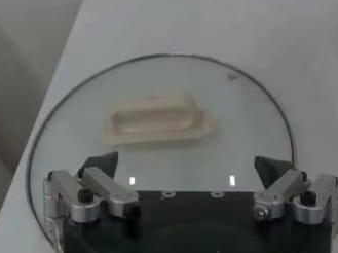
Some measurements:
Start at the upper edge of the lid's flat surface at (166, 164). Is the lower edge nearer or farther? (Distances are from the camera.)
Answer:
nearer
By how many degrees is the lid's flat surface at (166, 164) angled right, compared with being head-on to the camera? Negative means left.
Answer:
-7
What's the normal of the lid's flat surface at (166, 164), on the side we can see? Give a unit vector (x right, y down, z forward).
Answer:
[-0.11, -0.60, -0.79]
